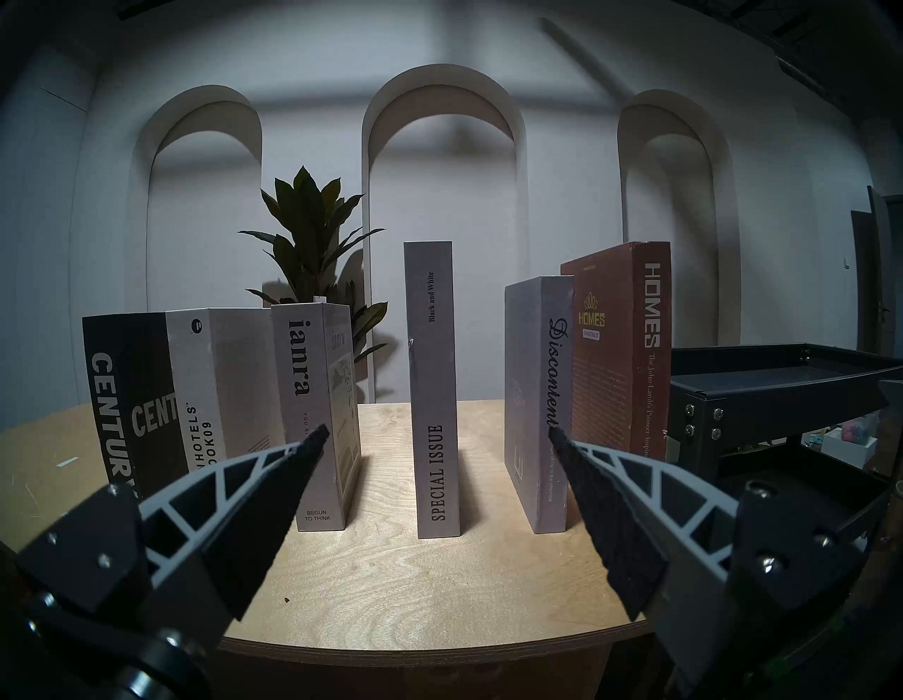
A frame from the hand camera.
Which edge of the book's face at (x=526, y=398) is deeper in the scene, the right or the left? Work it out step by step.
Normal (right, down, forward): [-1.00, 0.03, -0.06]
Result: left

